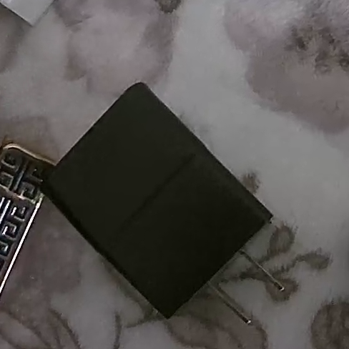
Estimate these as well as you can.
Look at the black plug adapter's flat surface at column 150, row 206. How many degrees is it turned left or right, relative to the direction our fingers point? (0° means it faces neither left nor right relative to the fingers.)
14° left
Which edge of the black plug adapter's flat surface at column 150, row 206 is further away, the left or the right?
Left
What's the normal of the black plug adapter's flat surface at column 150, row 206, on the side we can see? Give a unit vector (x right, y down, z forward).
[-0.20, -0.09, -0.98]
